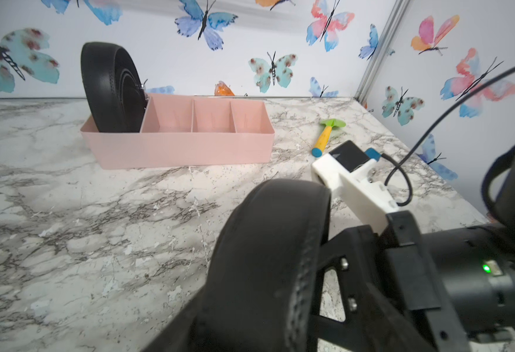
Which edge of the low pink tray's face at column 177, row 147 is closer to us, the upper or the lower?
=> Upper
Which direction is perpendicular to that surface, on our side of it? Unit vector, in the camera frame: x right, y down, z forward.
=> x=0.20, y=0.75, z=-0.63
